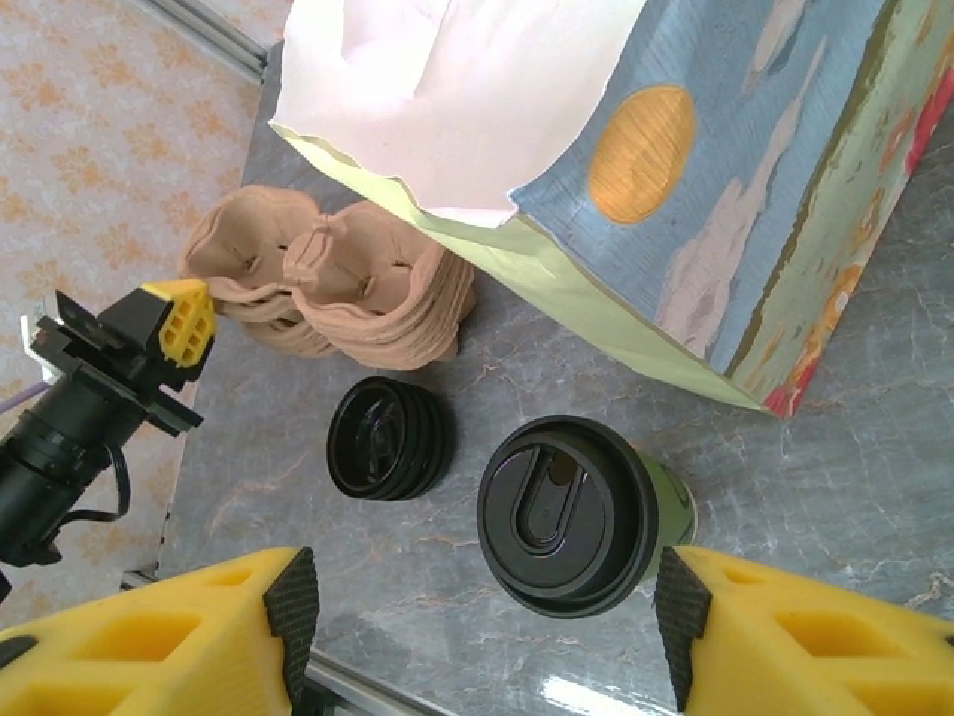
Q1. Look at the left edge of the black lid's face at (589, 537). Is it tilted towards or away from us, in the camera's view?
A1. away

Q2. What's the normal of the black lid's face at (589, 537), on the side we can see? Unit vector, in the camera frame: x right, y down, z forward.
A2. [-0.65, -0.27, -0.71]

